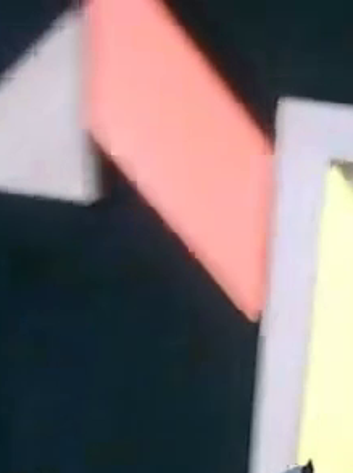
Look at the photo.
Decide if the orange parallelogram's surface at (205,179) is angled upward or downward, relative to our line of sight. Down.
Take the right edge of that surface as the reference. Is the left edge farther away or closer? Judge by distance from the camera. Farther away.
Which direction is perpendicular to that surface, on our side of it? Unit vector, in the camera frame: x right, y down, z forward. (-0.24, 0.29, -0.93)
